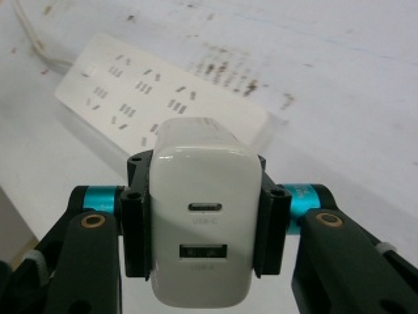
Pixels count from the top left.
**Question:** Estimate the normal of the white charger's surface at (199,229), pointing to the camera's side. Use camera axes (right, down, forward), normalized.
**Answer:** [0.13, 0.25, -0.96]

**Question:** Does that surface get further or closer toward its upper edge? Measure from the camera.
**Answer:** closer

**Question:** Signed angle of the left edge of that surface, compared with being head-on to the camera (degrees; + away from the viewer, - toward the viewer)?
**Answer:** -6

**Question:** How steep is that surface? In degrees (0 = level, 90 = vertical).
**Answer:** 40 deg

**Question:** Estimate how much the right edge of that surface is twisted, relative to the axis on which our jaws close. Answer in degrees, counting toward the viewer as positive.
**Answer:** 1

